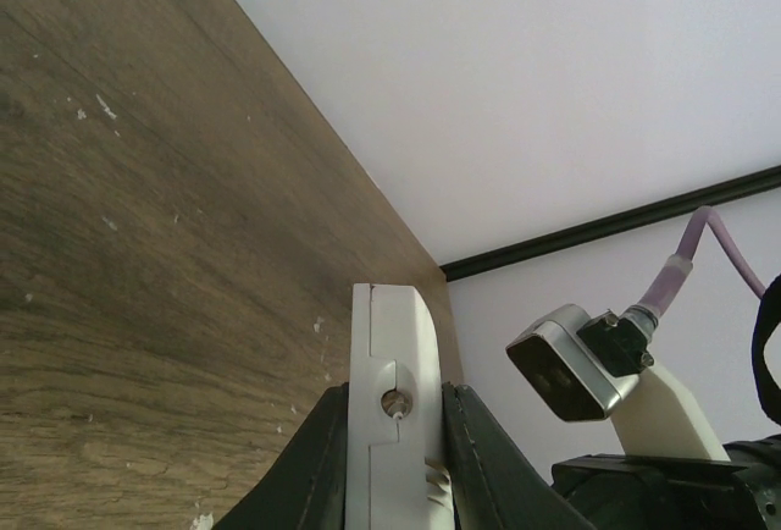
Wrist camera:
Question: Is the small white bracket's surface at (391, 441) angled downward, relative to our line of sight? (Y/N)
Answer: N

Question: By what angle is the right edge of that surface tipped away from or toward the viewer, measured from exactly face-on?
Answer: 1 degree toward.

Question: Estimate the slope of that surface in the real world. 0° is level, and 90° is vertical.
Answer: 67 degrees.

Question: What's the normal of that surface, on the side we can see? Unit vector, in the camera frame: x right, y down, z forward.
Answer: x=-0.02, y=-0.49, z=-0.87

